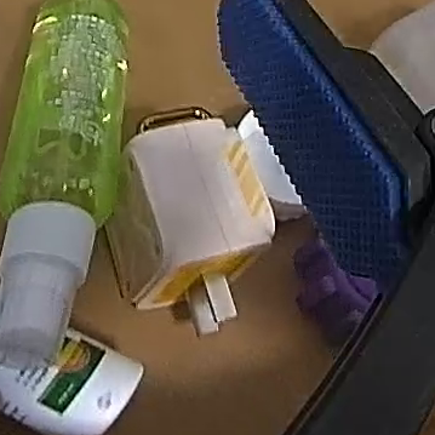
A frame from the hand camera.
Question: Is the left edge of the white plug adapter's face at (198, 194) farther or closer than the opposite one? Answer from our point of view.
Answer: Closer.

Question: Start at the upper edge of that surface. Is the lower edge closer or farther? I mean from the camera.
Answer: Closer.

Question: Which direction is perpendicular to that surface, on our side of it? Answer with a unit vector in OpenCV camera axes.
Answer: [0.33, -0.39, -0.86]

